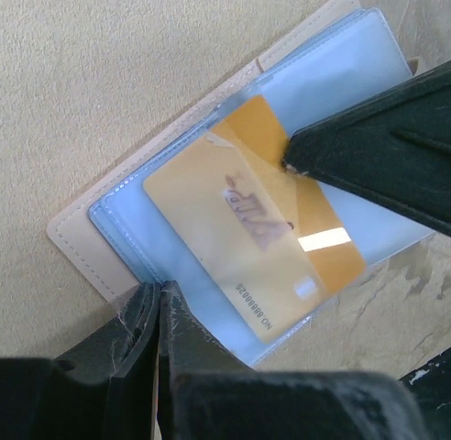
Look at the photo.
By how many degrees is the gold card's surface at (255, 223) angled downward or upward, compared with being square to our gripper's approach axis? upward by 36°
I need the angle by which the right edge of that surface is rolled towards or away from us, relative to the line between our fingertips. away from us by 10°
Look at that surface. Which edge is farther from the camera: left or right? the right edge
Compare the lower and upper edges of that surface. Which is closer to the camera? the upper edge
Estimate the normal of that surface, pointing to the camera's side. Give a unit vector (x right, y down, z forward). [0.28, 0.19, -0.94]
